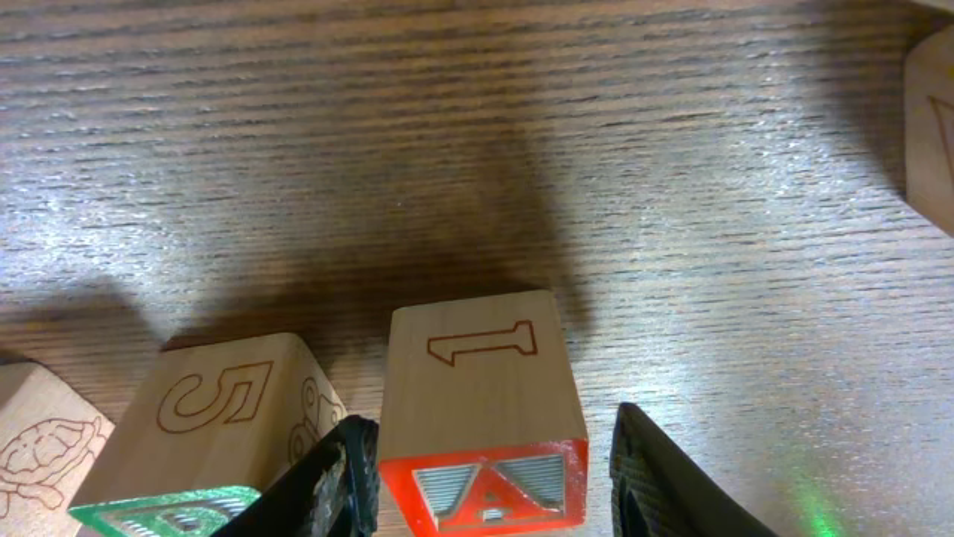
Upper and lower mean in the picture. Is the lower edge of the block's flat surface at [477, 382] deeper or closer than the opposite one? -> closer
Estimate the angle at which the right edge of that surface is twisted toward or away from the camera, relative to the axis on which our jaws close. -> 8 degrees toward
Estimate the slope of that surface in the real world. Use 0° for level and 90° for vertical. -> 86 degrees
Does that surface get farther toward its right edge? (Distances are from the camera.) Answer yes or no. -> no
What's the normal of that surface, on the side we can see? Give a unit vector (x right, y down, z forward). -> (-0.13, -0.71, -0.69)
